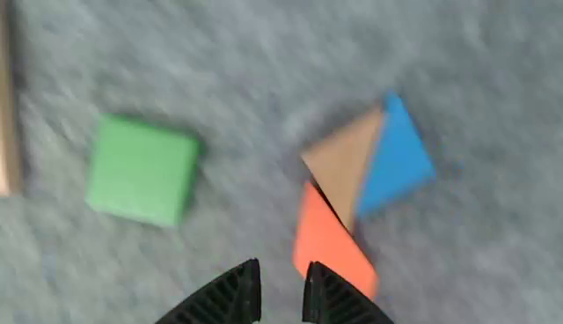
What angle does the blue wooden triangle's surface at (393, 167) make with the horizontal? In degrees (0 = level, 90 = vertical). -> 1 degree
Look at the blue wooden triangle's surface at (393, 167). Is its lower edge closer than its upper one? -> no
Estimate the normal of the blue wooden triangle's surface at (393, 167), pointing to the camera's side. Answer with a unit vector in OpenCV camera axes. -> x=0.02, y=0.18, z=-0.98
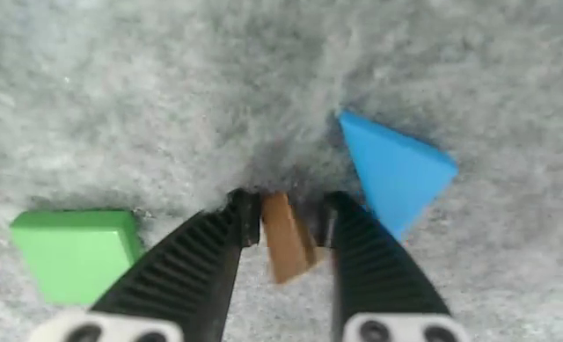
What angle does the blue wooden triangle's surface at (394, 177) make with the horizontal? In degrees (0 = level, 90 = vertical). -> 1 degree
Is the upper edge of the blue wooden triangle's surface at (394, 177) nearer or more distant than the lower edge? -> nearer
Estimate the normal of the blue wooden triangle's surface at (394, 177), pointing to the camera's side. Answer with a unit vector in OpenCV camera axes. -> x=-0.06, y=0.60, z=-0.79
